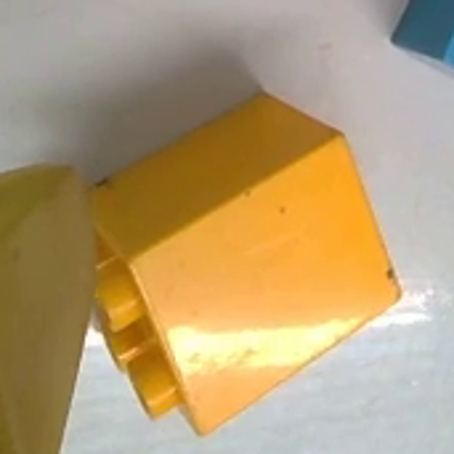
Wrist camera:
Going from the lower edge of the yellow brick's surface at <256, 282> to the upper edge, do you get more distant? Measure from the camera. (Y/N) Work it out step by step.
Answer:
Normal (right, down, forward): [0.37, 0.30, -0.88]
Result: N
